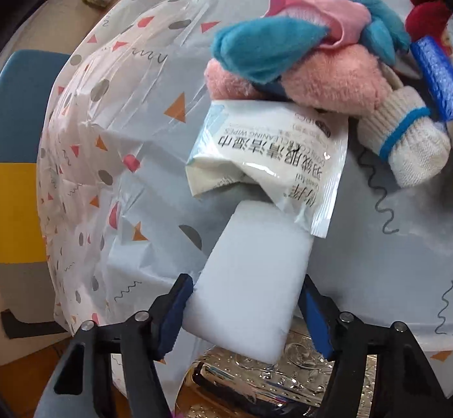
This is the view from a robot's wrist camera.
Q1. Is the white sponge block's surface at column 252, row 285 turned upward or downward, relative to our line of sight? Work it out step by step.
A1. Normal (right, down, forward): (-0.09, -0.67, -0.73)
Result: up

